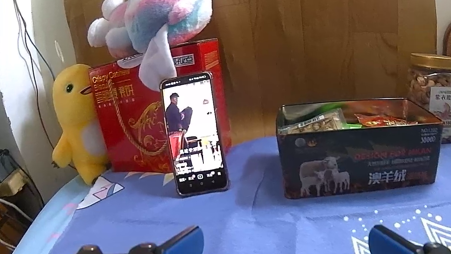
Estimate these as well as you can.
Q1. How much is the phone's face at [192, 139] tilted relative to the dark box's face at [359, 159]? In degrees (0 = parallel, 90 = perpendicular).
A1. 22 degrees.

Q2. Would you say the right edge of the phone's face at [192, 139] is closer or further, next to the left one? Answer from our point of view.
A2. Closer.

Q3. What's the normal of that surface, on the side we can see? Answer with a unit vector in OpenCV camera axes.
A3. [-0.08, -0.02, -1.00]

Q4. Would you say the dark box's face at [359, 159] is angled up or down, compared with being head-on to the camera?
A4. Down.

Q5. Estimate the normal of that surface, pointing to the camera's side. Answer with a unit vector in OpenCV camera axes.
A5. [-0.21, 0.32, -0.92]

